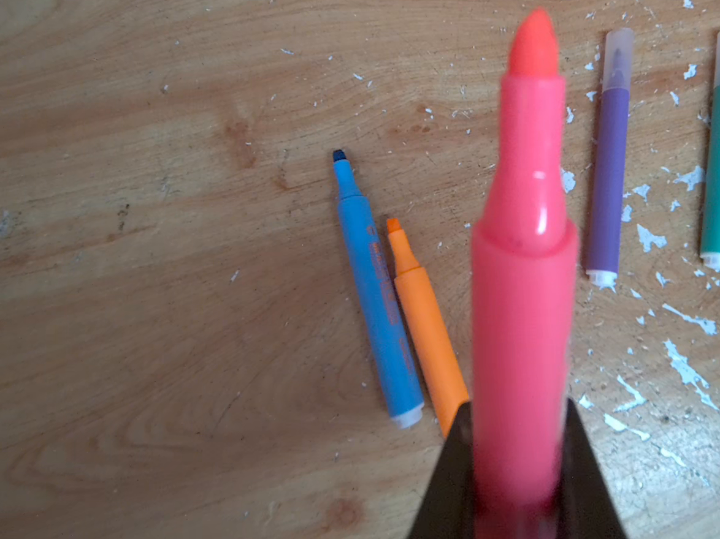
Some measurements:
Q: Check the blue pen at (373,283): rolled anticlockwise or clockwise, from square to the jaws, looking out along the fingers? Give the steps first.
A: Ends: upper (340,149); lower (409,426)
Axis, lower to upper (right, down, forward): (-0.26, -0.95, 0.16)
Fingers: (0.27, -0.59, 0.76)
Result: Anticlockwise
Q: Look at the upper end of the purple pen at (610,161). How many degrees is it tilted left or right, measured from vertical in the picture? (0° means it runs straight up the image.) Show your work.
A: Ends: upper (620,28); lower (600,287)
Result: 4 degrees right
